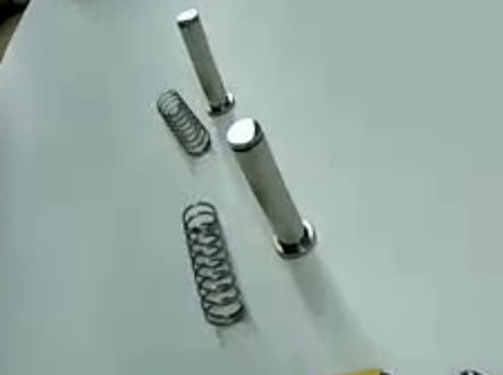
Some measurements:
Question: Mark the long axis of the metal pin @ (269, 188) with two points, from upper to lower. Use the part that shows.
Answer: (239, 120) and (303, 254)

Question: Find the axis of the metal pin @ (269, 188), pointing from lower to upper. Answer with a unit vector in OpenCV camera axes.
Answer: [-0.34, -0.65, -0.68]

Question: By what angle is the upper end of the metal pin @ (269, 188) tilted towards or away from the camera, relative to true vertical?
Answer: 0 degrees

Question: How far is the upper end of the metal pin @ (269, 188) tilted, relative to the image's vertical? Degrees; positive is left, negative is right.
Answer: 26

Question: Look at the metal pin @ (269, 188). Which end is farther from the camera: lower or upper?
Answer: lower

